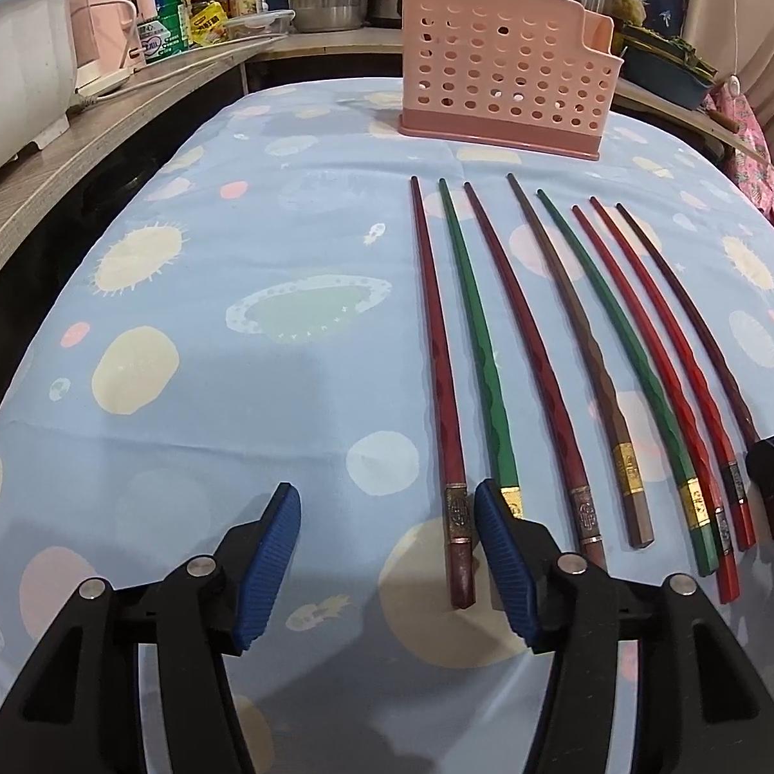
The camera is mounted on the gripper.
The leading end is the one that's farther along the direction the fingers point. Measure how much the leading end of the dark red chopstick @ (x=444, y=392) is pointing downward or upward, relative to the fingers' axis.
42 degrees up.
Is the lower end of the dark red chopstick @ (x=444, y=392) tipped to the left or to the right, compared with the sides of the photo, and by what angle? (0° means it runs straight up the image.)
6 degrees right.
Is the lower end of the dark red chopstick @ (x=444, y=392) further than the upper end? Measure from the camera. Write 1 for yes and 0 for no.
0
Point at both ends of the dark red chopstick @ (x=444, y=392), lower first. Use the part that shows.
(x=462, y=608) and (x=413, y=177)
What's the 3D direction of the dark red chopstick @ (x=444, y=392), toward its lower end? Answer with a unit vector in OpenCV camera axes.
[0.02, 0.85, -0.53]
